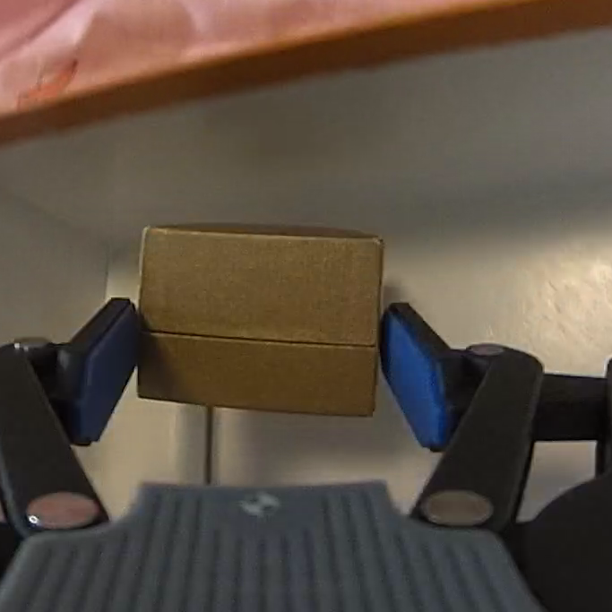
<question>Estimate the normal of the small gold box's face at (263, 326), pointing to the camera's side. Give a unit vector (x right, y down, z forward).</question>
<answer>(-0.13, 0.06, -0.99)</answer>
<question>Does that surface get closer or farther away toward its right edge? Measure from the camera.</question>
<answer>closer</answer>
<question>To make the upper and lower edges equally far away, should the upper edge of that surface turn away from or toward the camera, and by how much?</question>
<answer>turn it 5 degrees away from the camera</answer>
